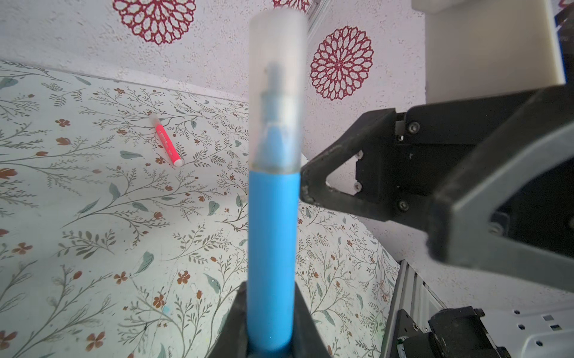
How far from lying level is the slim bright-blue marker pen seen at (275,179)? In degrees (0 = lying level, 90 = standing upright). 48°
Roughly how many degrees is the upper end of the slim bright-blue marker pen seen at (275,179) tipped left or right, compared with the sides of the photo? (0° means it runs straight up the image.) 1° right
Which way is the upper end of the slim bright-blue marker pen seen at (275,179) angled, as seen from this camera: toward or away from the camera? toward the camera
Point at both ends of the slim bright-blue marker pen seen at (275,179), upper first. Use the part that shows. (276,8) and (273,353)
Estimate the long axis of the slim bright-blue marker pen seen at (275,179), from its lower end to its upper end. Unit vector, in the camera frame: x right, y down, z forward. [0.02, -0.98, -0.17]
